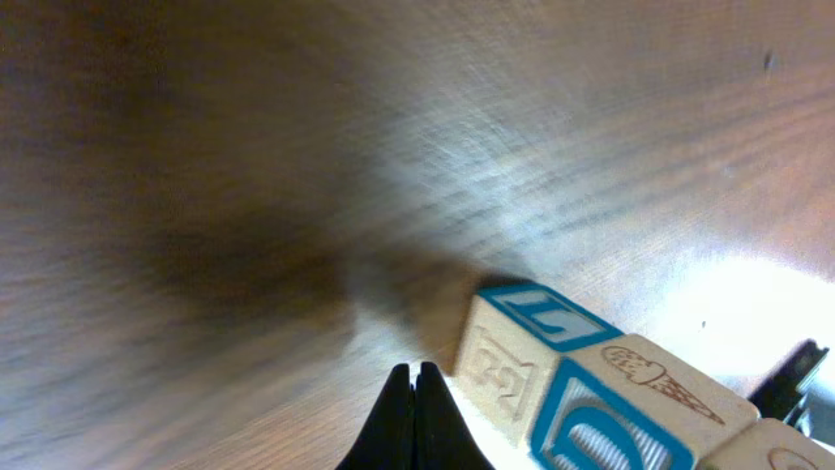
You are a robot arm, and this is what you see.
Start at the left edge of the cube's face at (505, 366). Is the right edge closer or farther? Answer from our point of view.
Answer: closer
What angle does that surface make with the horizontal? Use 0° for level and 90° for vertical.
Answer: 85°
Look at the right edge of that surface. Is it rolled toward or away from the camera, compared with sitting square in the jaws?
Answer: toward
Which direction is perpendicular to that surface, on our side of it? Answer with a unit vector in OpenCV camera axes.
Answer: x=-0.86, y=-0.02, z=-0.52
